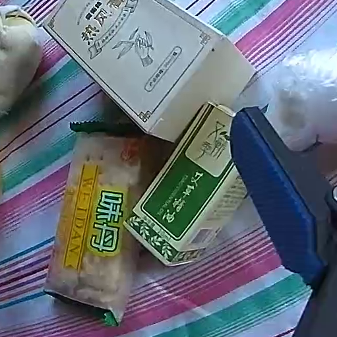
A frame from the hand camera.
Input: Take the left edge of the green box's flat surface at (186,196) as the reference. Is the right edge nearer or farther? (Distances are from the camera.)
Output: nearer
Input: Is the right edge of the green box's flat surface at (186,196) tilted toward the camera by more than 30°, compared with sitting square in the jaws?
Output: yes
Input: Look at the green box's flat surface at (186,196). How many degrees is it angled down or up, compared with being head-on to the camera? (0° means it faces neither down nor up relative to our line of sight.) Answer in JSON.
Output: {"direction": "up", "degrees": 4}
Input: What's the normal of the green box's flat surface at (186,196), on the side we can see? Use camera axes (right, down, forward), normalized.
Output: (-0.48, -0.12, -0.87)
